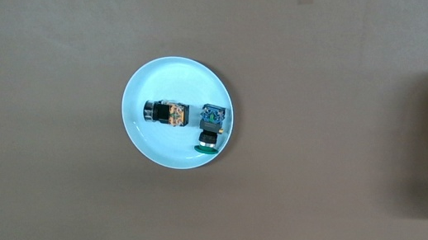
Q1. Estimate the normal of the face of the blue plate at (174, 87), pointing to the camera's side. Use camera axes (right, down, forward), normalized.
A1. (-0.20, 0.15, -0.97)

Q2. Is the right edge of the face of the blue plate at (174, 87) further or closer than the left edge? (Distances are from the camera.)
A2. closer

